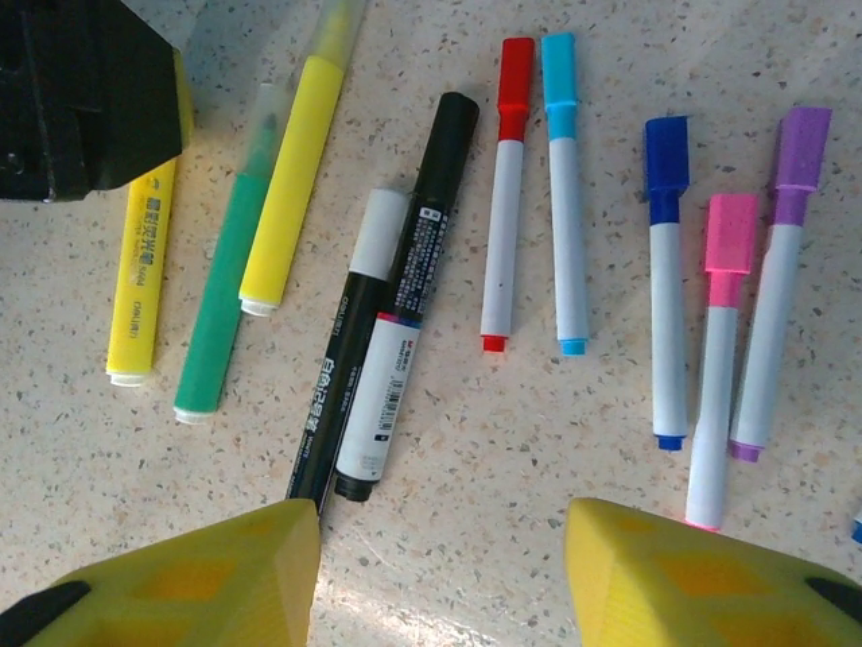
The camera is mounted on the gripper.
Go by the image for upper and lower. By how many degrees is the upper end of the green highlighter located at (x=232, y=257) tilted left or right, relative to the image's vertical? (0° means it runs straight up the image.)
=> 15 degrees right
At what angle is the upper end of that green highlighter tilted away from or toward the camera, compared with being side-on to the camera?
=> 4 degrees away from the camera
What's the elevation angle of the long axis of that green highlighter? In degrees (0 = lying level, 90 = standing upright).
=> 2 degrees
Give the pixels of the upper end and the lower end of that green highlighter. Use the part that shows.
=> (x=278, y=89) and (x=189, y=422)
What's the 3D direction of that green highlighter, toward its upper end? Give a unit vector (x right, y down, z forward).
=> x=0.25, y=-0.97, z=0.03
